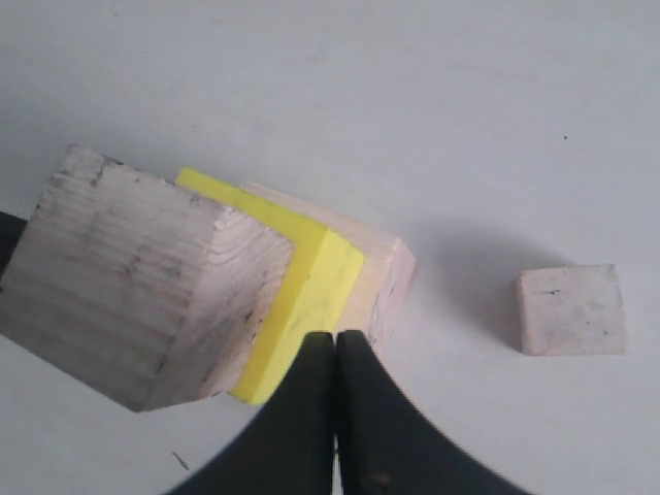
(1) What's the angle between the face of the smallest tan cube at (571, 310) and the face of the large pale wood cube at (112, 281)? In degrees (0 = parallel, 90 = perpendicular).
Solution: 2°
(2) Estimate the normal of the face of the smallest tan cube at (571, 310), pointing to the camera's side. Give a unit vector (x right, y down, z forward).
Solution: (-0.29, -0.17, -0.94)
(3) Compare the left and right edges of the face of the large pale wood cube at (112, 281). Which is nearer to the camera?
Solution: The right edge
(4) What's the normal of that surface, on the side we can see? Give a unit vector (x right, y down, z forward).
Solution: (-0.27, -0.16, -0.95)
